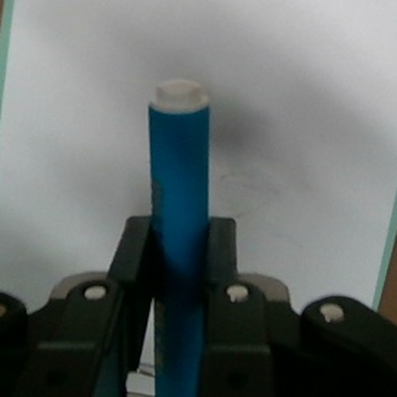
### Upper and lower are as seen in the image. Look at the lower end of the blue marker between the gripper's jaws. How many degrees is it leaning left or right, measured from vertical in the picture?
1 degree right

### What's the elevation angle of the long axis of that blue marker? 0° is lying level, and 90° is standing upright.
11 degrees

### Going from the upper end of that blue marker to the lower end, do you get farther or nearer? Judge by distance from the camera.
farther

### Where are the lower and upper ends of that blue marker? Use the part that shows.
column 184, row 396 and column 177, row 80

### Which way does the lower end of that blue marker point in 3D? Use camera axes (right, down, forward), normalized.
(0.01, 0.85, 0.53)

